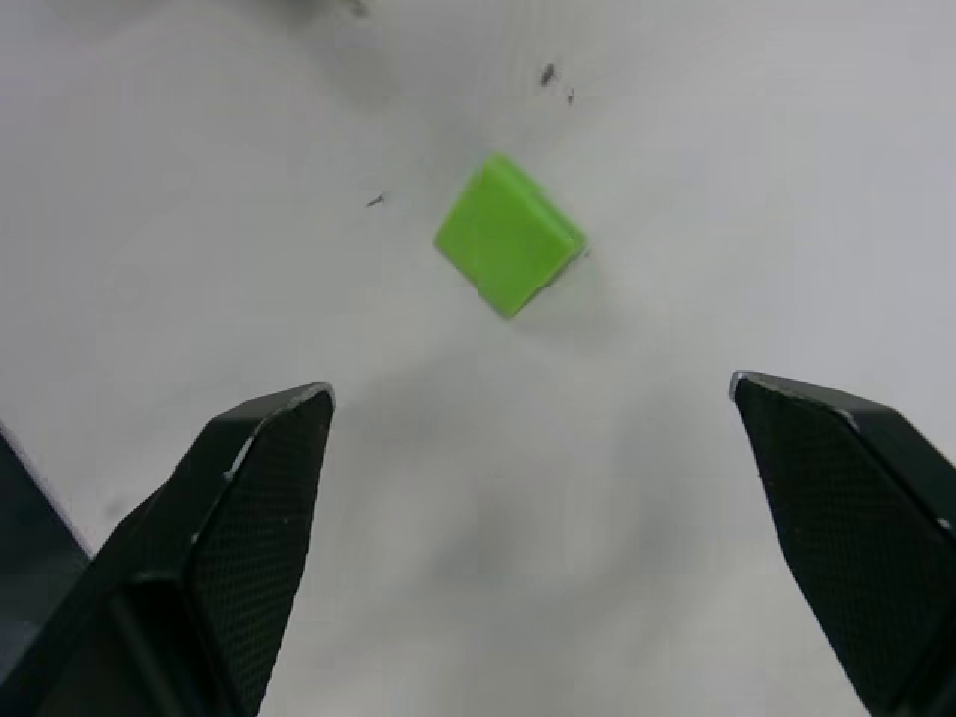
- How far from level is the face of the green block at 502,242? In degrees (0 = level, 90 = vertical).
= 49°
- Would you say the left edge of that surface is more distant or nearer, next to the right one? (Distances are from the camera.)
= more distant
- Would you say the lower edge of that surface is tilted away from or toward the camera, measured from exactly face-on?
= away from the camera
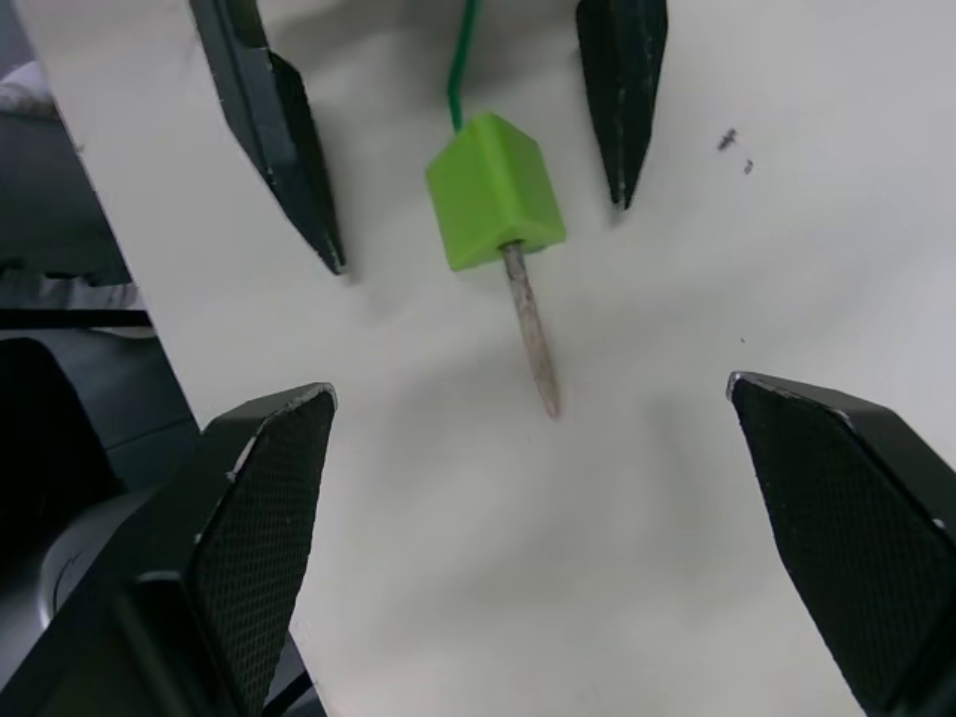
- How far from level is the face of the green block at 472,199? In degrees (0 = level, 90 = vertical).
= 47°
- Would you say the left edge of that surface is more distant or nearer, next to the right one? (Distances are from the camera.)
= more distant
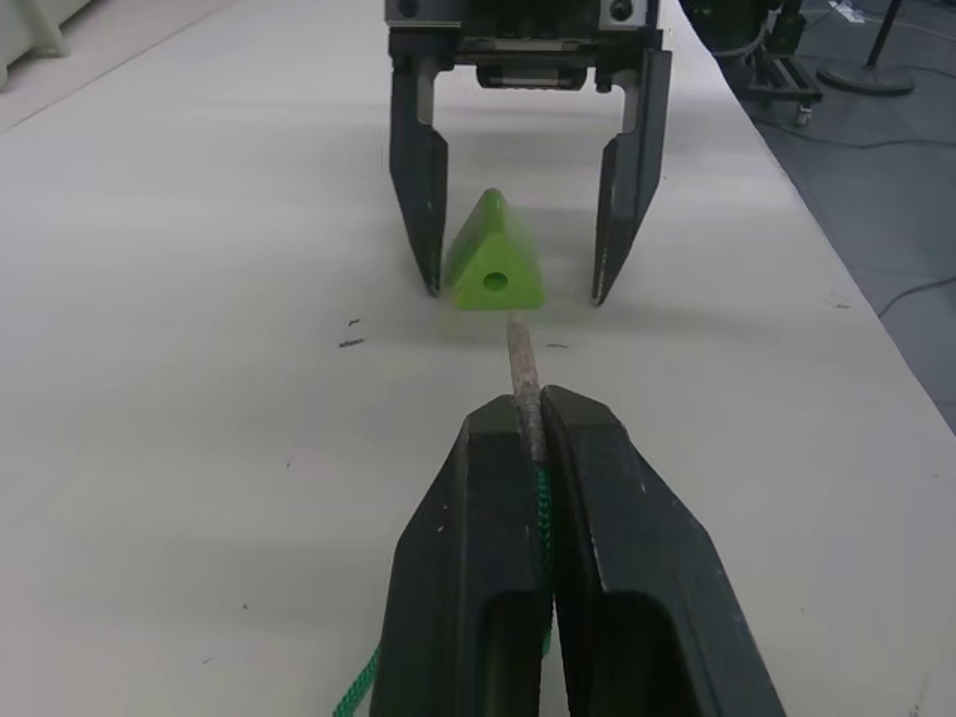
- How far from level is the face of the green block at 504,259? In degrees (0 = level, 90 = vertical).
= 85°
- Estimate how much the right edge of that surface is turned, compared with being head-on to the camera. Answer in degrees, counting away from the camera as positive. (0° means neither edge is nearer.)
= 2
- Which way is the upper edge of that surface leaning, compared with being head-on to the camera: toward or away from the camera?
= toward the camera
